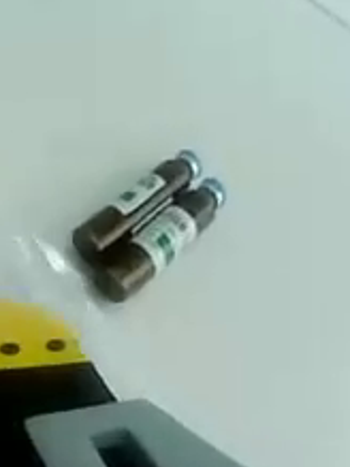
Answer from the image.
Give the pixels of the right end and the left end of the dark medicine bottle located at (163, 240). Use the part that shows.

(221, 184) and (101, 291)

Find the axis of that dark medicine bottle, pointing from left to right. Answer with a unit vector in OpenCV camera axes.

[0.64, -0.57, 0.52]

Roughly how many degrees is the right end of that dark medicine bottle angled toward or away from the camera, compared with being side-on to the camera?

Away from the camera by 31°

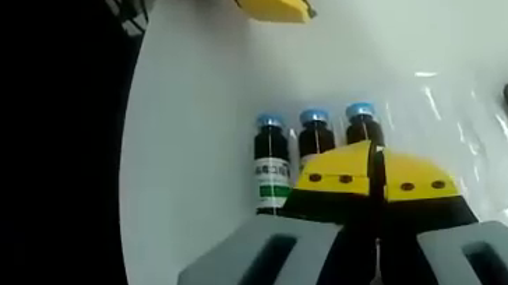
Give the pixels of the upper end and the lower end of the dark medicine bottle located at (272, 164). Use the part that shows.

(272, 115) and (274, 214)

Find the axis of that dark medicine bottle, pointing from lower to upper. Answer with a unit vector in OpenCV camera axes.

[0.07, -0.89, 0.46]

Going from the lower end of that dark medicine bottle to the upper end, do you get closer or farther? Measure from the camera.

Farther

